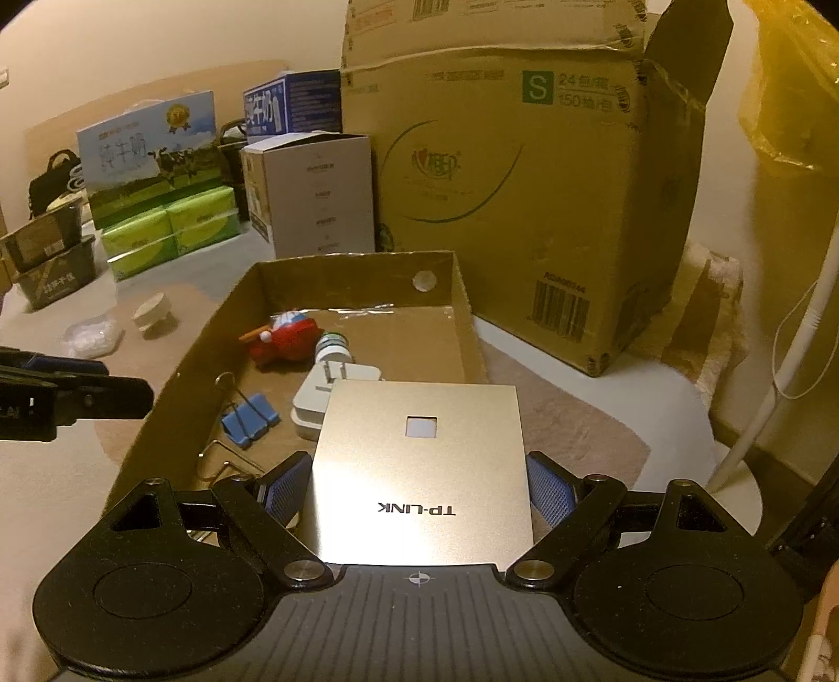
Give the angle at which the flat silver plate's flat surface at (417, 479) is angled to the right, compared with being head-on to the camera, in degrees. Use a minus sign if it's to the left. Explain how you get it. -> Normal (right, down, forward): x=0.00, y=-0.73, z=-0.68
Result: 0
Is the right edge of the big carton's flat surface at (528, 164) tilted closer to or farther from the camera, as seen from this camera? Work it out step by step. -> Normal (right, down, forward): x=-0.75, y=0.38, z=-0.54
Result: closer
